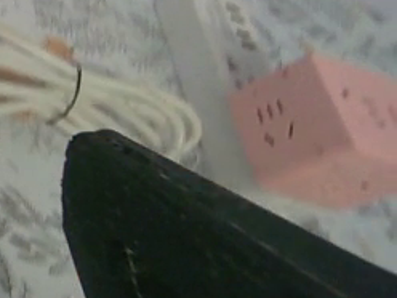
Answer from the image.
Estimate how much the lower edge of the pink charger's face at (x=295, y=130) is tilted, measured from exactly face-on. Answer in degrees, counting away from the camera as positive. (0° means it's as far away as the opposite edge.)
-12
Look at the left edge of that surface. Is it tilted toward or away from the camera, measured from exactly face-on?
away
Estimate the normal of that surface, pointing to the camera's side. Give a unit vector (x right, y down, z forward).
[-0.69, -0.16, -0.70]
